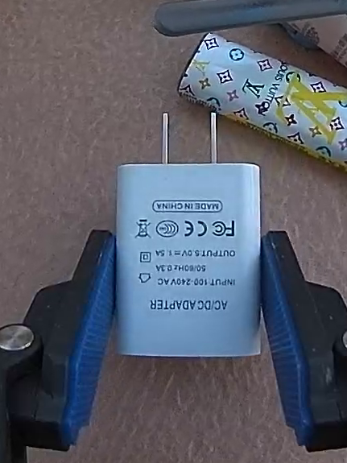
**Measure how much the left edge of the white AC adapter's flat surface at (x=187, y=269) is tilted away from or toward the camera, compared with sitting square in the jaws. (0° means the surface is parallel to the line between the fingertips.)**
2° away

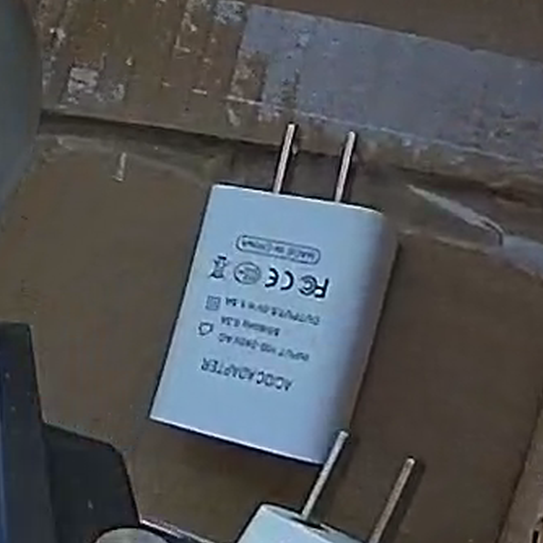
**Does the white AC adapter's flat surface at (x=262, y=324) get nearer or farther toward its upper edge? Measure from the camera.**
farther

